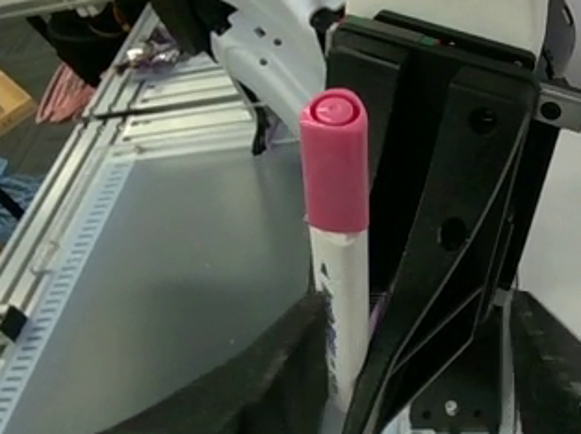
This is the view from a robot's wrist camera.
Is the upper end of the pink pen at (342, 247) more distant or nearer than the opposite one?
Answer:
Nearer
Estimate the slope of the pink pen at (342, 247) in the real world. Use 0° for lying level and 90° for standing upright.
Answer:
74°
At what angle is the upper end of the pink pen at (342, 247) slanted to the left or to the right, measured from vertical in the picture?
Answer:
4° left
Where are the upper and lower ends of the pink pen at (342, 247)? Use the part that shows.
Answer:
(332, 89) and (352, 408)
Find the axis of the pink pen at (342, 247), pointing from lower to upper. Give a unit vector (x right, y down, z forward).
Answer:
(-0.09, -0.65, -0.75)
